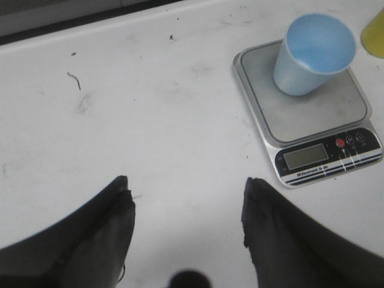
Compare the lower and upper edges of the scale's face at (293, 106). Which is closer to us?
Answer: Lower
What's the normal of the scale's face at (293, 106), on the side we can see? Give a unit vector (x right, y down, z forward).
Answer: (0.03, -0.25, -0.97)
